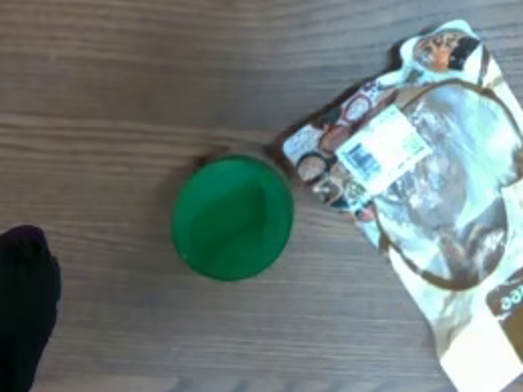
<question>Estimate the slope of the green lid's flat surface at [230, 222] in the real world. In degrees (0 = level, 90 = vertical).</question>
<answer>2°</answer>
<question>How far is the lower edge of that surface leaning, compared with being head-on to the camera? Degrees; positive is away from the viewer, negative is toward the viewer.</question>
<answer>11</answer>
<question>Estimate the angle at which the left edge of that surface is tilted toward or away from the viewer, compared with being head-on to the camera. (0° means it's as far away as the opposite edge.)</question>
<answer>away from the viewer by 5°</answer>
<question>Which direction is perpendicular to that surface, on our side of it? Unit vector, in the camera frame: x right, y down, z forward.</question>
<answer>x=-0.04, y=0.16, z=-0.99</answer>
